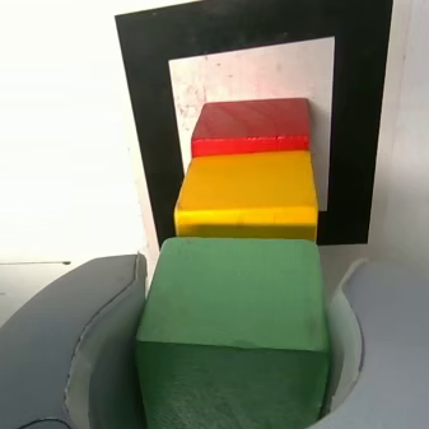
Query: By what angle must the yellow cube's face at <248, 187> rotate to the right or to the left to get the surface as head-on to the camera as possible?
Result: turn it to the right by 2 degrees
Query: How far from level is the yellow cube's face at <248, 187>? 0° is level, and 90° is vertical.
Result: 90 degrees
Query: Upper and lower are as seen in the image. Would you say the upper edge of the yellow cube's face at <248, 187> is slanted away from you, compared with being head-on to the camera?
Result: yes
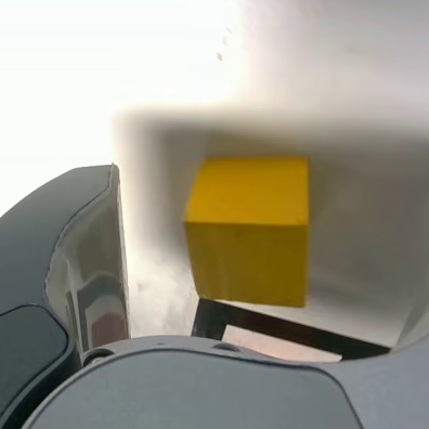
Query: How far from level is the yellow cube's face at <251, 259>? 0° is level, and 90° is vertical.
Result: 2 degrees
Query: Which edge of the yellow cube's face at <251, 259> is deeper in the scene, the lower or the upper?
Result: the lower edge
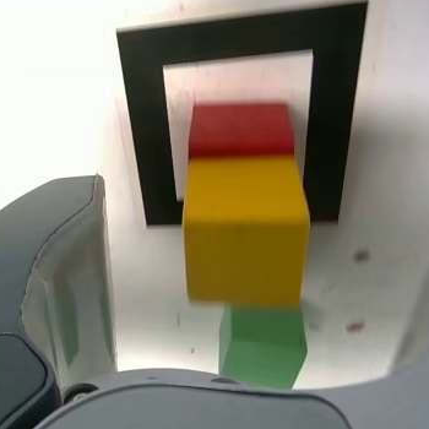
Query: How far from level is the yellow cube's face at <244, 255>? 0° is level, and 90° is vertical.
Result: 4 degrees
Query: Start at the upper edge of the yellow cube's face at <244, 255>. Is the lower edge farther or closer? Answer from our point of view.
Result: farther
